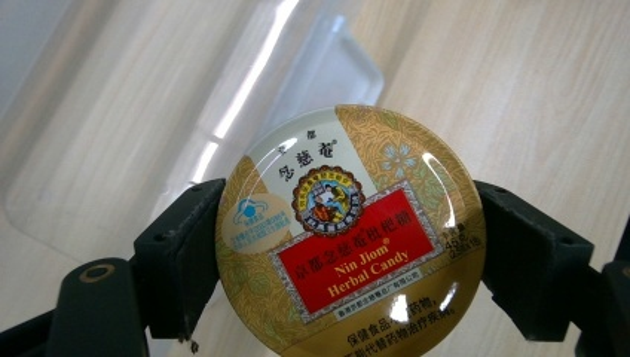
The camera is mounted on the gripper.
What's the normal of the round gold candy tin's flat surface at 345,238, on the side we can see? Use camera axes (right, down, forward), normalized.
x=-0.03, y=-0.02, z=-1.00
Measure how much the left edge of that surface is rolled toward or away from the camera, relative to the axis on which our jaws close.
1° away
